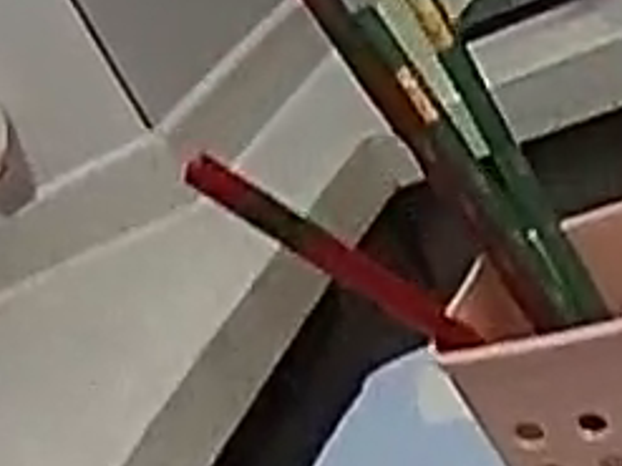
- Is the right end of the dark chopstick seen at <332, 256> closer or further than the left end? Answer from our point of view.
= Further.
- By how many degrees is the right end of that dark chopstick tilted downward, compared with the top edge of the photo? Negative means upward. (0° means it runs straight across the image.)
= 32
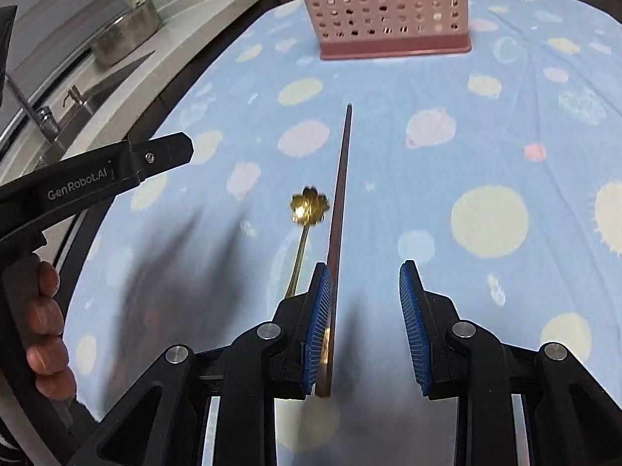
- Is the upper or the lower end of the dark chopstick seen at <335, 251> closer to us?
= Lower.
